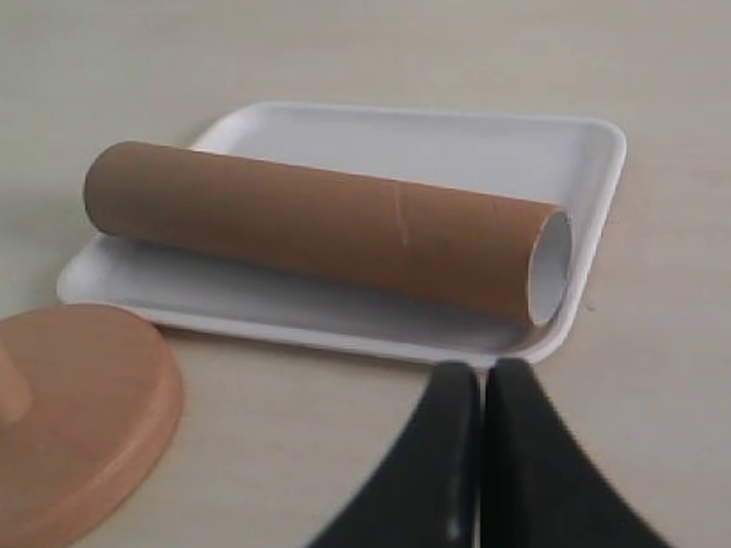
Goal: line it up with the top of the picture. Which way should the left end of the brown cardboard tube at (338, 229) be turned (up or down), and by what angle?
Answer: Turn it down by 11°.
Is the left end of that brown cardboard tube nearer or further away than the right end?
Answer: Further away.
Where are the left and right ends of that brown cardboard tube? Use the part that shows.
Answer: (85, 181) and (568, 273)
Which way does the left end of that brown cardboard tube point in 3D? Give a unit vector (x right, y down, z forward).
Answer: [-0.82, -0.18, 0.55]
